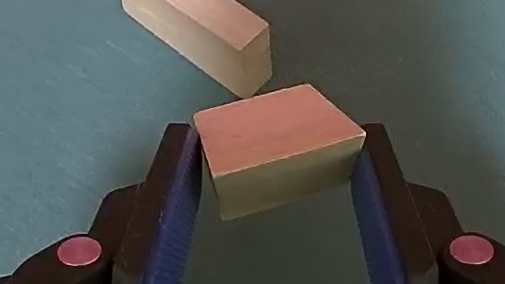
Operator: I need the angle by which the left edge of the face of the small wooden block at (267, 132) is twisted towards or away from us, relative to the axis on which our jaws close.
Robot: 5° away from us
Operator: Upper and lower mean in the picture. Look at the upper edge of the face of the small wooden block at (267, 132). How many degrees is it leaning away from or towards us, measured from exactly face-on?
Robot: 55° away from us
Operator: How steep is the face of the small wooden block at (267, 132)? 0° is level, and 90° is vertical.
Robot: 23°
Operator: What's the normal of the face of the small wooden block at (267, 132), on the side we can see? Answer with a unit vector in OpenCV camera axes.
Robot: x=-0.10, y=-0.80, z=-0.59
